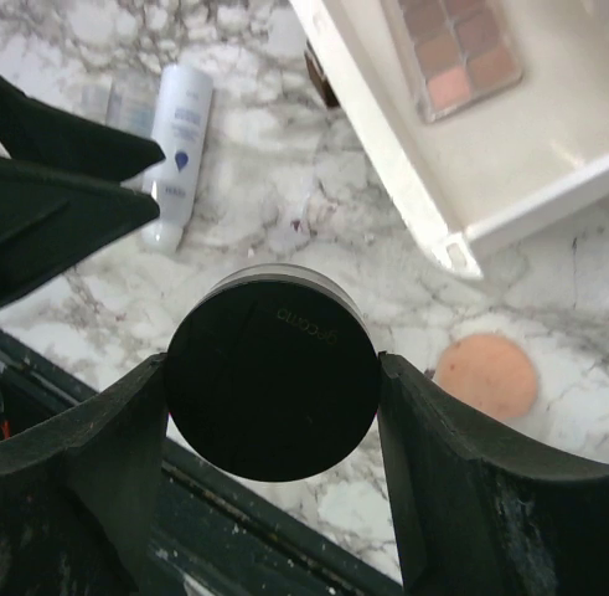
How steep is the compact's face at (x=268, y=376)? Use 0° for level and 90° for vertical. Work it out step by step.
Normal (right, down, forward): [-0.04, 0.22, -0.97]
Up: [-0.44, -0.08, -0.89]
Result: 30°.
